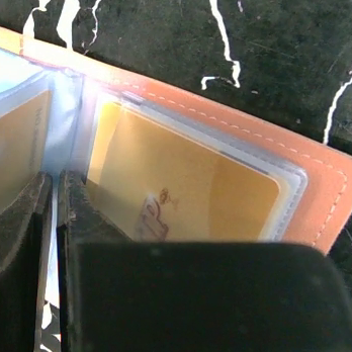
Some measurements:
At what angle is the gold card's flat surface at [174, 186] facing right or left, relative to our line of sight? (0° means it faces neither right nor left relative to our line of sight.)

28° left

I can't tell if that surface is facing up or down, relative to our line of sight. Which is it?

down

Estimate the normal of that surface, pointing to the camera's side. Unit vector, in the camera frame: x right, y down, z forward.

[-0.43, 0.34, -0.83]

